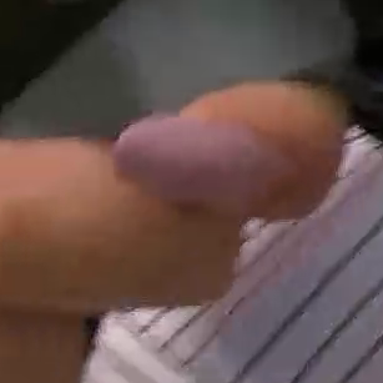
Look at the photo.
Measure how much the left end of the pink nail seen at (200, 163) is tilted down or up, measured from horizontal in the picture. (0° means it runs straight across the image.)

12 deg up

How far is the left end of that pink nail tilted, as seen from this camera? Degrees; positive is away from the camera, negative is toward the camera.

-6

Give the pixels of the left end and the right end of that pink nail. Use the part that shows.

(113, 145) and (287, 181)

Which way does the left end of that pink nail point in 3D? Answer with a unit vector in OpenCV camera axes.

[-0.98, -0.18, -0.10]

